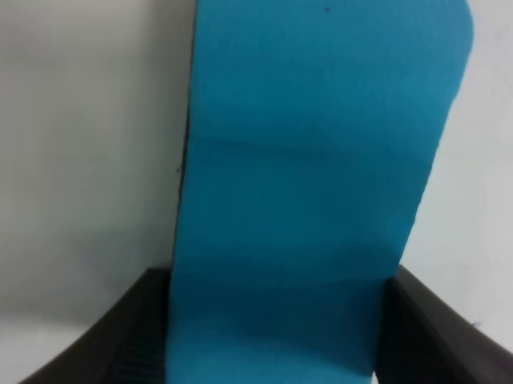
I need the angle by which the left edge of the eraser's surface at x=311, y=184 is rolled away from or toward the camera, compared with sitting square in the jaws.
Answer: toward by 4 deg
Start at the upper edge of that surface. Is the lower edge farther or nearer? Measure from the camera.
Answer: farther
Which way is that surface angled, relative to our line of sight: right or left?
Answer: right
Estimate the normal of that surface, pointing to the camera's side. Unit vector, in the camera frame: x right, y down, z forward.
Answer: (0.08, 0.28, -0.96)
